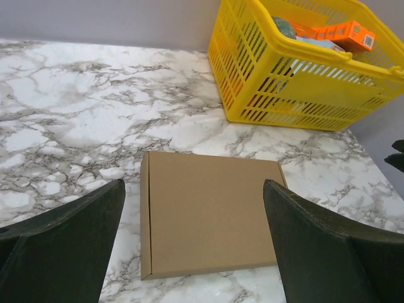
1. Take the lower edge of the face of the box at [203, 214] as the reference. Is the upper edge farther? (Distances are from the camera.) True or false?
True
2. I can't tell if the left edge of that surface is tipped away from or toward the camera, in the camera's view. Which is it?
Toward
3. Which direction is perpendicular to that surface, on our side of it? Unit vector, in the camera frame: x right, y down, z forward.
(0.35, -0.52, -0.78)
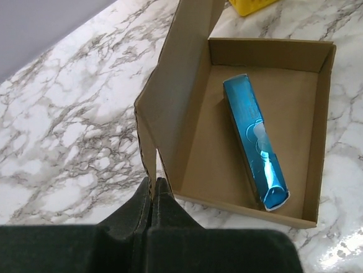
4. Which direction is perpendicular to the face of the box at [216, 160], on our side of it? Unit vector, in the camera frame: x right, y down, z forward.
(-0.17, -0.38, -0.91)
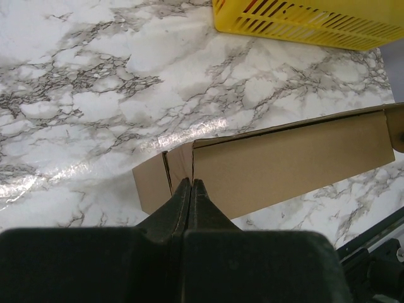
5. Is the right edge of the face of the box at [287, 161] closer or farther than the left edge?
Farther
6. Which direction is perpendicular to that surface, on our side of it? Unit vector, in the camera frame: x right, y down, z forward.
(0.40, 0.00, -0.92)
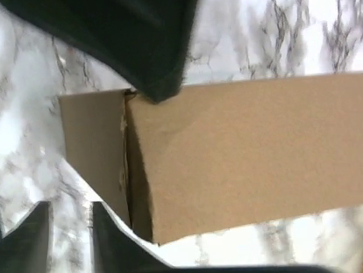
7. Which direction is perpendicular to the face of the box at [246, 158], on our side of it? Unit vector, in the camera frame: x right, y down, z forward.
(0.47, -0.09, -0.88)
